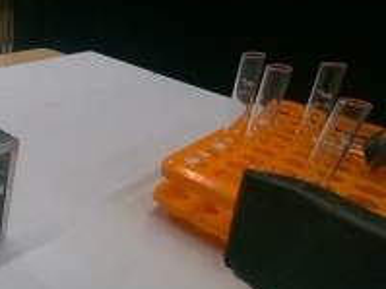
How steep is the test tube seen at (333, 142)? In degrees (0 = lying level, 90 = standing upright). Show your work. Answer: Ends: upper (356, 99); lower (313, 183)
Axis, lower to upper (right, down, forward): (0.24, -0.89, -0.38)
Up: (0.29, -0.88, -0.38)
Result: 87 deg
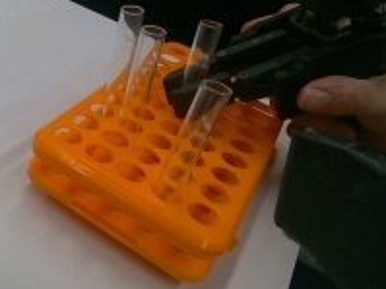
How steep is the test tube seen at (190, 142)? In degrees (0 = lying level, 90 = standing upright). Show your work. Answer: Ends: upper (219, 82); lower (162, 199)
Axis, lower to upper (right, down, forward): (0.37, -0.80, -0.47)
Up: (0.39, -0.77, -0.51)
Result: 87 deg
